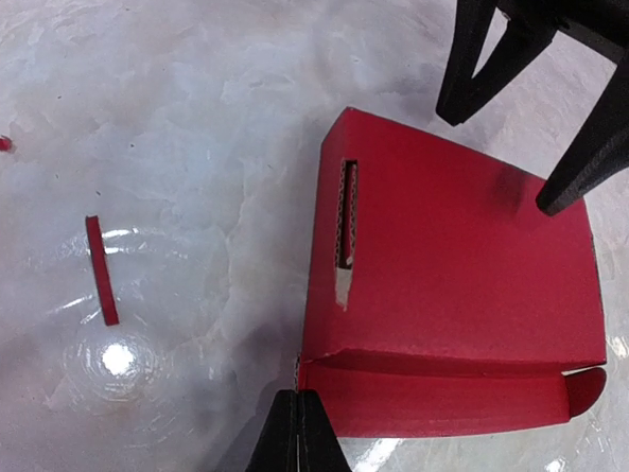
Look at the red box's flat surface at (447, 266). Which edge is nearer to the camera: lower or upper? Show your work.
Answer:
Normal (right, down, forward): x=0.26, y=-0.36, z=-0.90
Result: lower
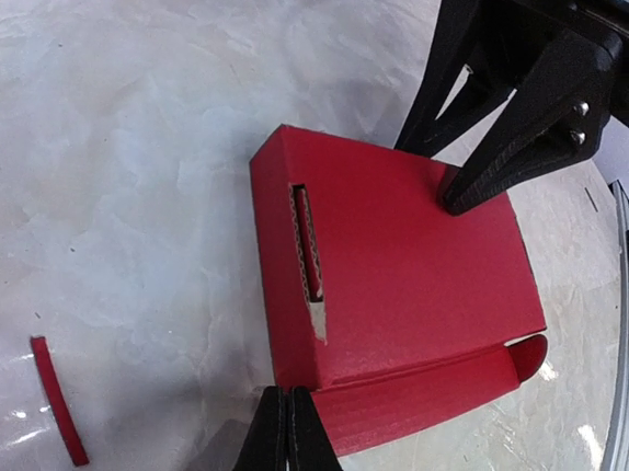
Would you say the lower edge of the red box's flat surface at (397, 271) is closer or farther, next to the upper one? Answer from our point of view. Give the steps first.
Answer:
Normal (right, down, forward): x=0.48, y=-0.36, z=-0.80
Result: closer
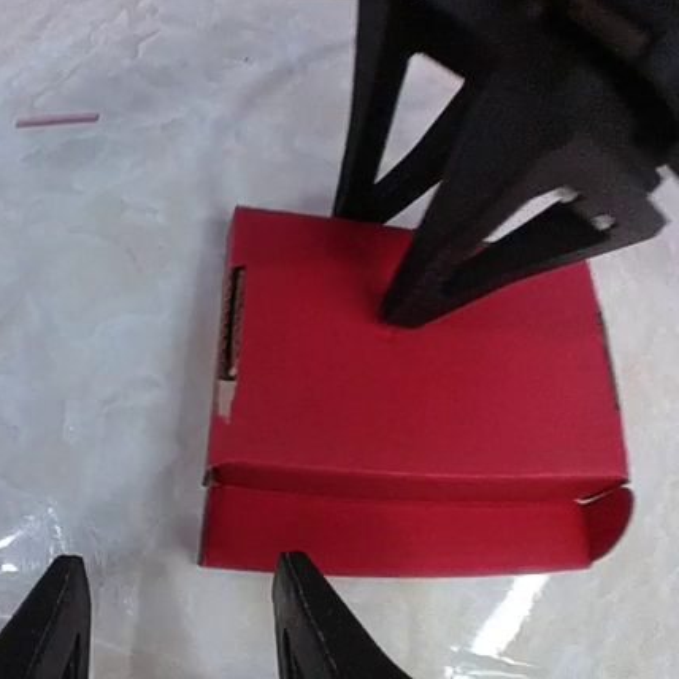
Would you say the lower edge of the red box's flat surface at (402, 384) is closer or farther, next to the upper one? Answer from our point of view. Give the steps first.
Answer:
Normal (right, down, forward): x=0.26, y=-0.42, z=-0.87
Result: closer
